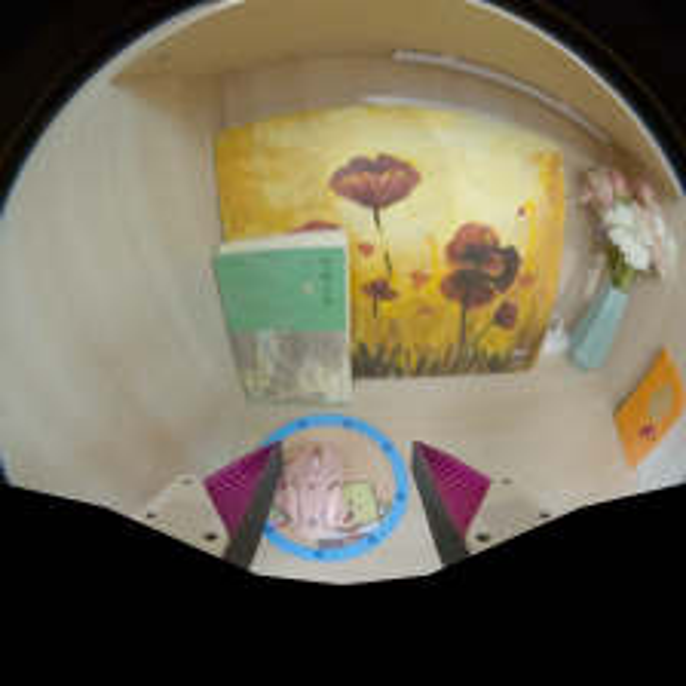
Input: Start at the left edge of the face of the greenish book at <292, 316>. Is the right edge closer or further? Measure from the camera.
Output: closer
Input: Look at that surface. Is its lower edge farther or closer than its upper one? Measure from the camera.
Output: farther
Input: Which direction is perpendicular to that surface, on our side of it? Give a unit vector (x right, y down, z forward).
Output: (-0.09, 0.51, -0.86)
